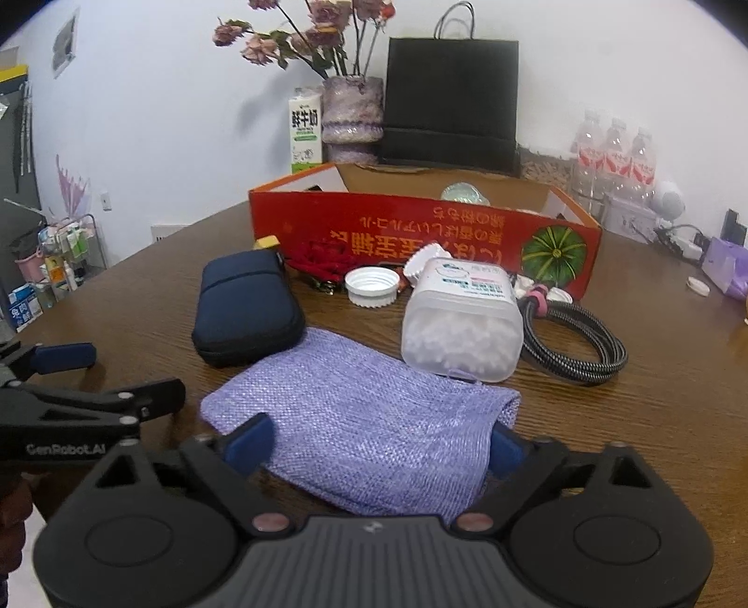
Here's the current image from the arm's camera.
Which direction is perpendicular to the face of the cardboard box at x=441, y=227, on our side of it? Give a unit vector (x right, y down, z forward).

[-0.27, 0.51, -0.82]

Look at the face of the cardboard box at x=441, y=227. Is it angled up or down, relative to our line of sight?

down

